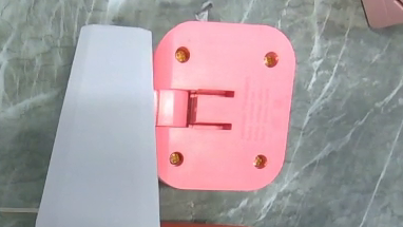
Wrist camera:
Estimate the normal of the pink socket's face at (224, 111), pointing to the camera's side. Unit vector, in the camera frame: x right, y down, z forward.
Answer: x=0.42, y=-0.15, z=-0.90
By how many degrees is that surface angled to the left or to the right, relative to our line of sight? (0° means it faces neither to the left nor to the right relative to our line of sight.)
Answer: right by 28°
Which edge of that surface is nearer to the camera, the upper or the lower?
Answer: lower
